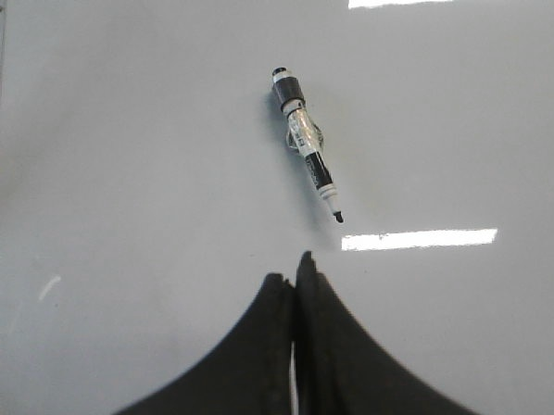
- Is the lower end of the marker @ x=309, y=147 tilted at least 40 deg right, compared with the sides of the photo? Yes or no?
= No.
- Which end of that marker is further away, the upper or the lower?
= Upper.
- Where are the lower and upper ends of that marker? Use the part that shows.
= x=339, y=222 and x=277, y=68
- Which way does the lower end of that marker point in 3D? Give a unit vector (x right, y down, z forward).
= (0.35, 0.92, -0.21)
